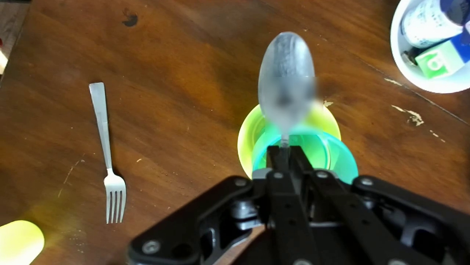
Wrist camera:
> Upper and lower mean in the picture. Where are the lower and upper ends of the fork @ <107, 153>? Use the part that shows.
<120, 222> and <94, 82>
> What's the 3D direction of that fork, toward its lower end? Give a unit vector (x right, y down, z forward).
(0.10, 0.98, 0.15)
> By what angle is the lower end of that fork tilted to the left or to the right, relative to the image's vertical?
10 degrees right
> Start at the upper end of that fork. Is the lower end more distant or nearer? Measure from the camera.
more distant
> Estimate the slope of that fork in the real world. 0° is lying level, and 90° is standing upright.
0 degrees
